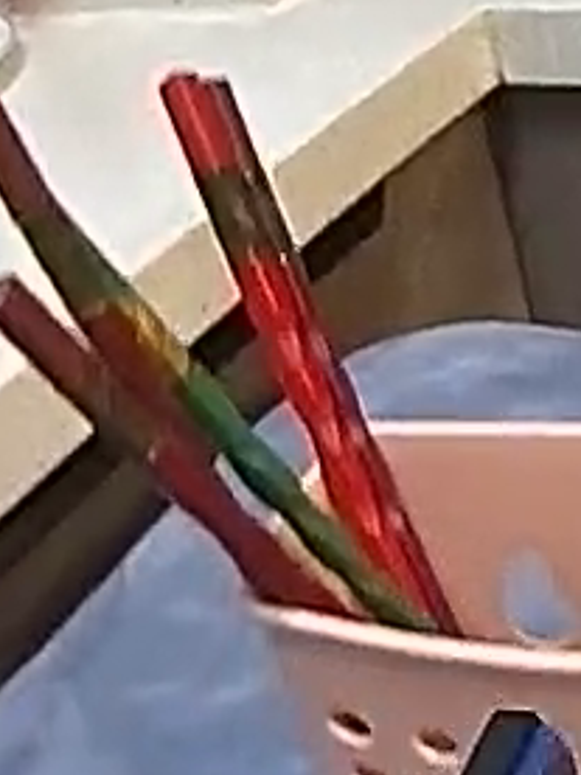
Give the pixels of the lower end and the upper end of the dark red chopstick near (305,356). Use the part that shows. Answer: (436,641) and (186,67)
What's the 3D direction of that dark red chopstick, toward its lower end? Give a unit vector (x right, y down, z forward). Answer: (0.41, 0.91, 0.02)
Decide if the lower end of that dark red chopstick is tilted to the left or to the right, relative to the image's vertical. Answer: right
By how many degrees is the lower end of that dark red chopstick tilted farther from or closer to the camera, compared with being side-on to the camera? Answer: 1 degree farther
